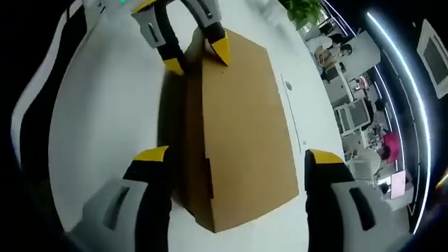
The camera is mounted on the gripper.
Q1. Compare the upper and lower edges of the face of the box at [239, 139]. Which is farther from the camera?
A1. upper

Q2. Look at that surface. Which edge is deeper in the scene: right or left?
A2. right

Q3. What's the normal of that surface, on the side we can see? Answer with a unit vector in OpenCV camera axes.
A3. (0.52, -0.27, -0.81)

